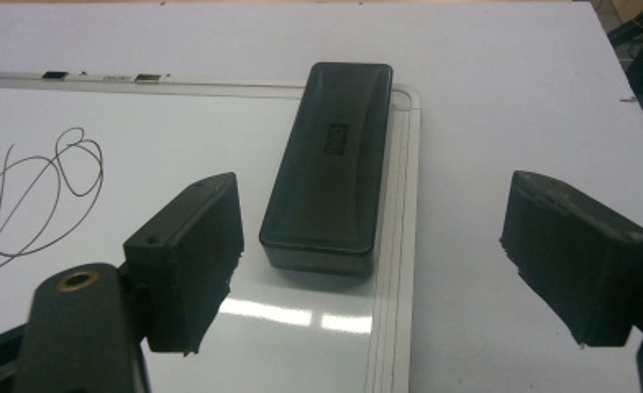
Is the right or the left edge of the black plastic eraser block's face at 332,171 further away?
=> Left
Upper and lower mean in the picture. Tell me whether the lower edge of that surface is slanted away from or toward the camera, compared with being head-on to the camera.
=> Toward
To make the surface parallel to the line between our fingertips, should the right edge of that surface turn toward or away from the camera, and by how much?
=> Turn it away from the camera by 5 degrees
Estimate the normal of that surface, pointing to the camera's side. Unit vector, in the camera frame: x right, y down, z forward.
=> x=-0.14, y=-0.57, z=-0.81
